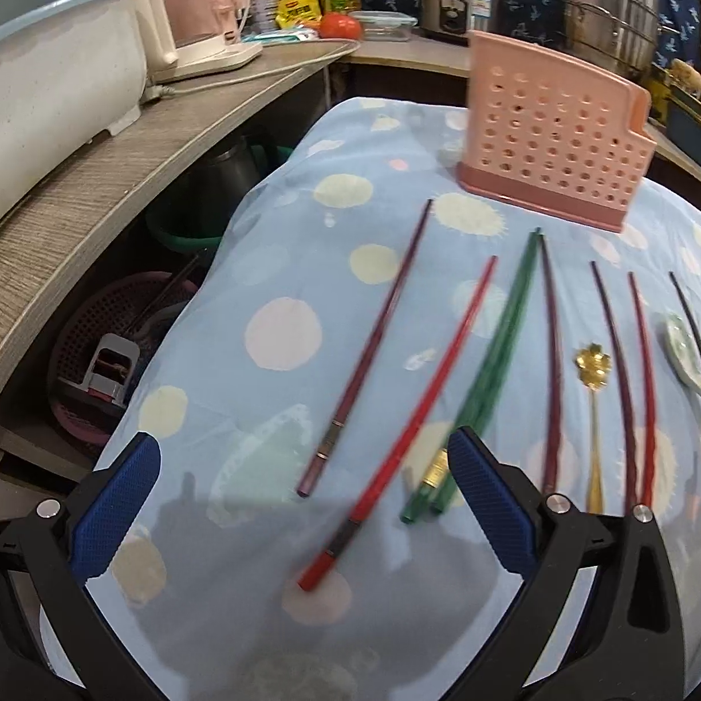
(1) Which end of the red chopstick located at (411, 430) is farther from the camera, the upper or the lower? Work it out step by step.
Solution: Ends: upper (494, 255); lower (302, 589)
Axis, lower to upper (right, down, forward): (0.52, -0.72, 0.46)
Result: the upper end
